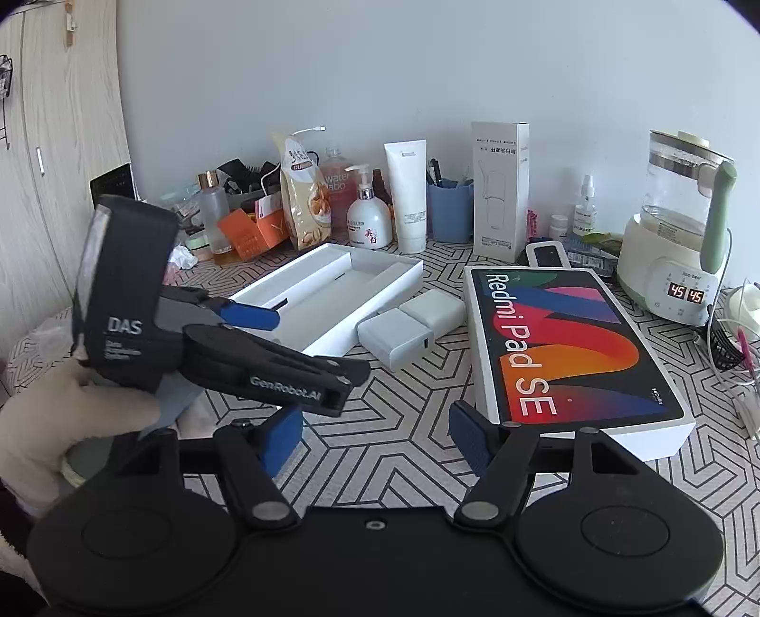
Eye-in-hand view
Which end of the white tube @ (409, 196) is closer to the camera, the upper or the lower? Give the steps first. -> Ends: lower (412, 253); upper (405, 141)
Axis, upper to lower (right, down, forward): (0.08, 0.88, 0.46)
Result: upper
